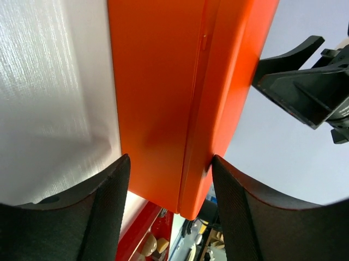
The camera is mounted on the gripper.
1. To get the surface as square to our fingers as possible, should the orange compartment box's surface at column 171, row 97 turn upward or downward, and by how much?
Turn it down by 16 degrees
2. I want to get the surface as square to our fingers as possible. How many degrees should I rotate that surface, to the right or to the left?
Turn it right by 27 degrees
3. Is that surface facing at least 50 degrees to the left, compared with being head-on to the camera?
No
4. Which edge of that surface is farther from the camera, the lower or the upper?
Lower
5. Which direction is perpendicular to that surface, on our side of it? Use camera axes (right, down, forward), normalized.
[-0.43, 0.51, -0.75]
